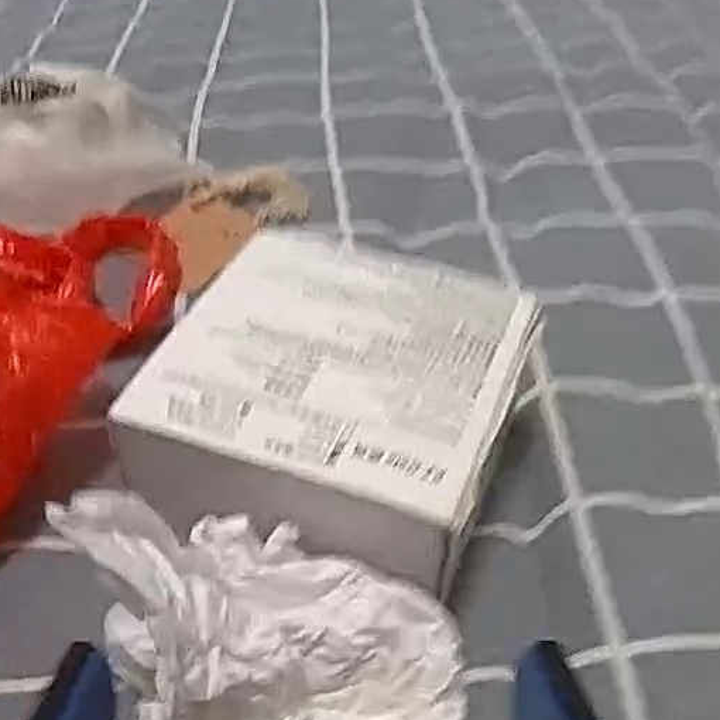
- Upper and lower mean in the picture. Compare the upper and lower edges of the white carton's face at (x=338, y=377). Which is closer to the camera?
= lower
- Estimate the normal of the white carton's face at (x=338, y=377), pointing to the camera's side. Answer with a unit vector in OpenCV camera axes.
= (0.01, -0.73, -0.68)
